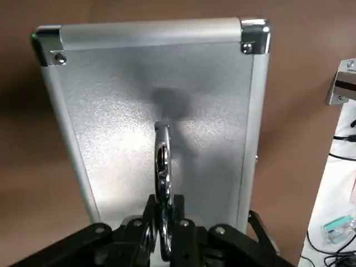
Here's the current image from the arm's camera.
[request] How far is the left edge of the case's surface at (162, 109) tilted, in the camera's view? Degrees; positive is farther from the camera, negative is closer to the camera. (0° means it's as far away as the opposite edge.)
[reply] -3
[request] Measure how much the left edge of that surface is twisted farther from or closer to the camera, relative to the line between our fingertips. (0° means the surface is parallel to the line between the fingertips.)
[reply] 7 deg closer
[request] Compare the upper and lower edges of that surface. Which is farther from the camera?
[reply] lower
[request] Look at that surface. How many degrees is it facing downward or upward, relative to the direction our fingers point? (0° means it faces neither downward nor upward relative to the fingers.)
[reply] 20 deg down
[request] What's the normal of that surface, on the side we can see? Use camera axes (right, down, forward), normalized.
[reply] (0.11, 0.44, -0.89)
